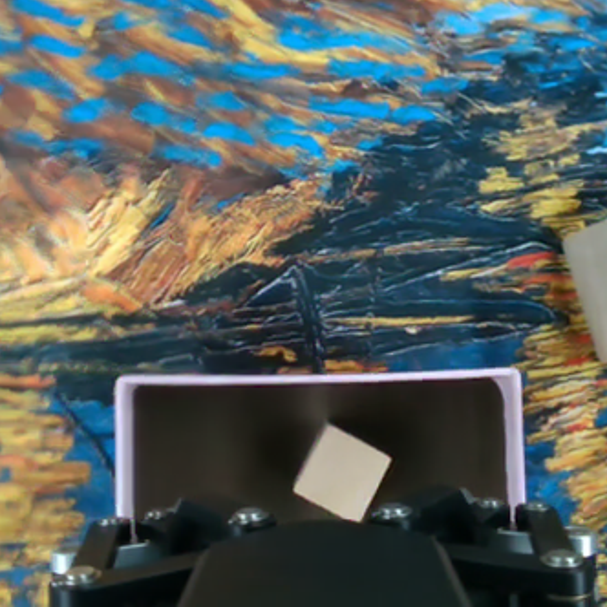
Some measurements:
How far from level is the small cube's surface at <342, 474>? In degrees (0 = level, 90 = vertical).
1°

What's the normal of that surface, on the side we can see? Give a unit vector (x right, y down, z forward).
(-0.01, -0.07, -1.00)

